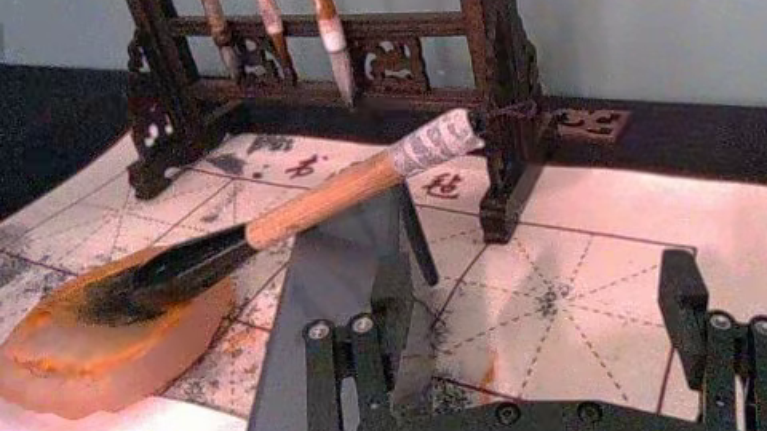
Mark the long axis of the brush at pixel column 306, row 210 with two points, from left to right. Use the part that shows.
column 83, row 326 and column 484, row 118
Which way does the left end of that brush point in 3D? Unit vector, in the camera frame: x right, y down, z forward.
[-0.72, 0.33, 0.61]
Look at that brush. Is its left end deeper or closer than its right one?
deeper
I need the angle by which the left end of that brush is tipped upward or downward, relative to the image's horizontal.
27 degrees down
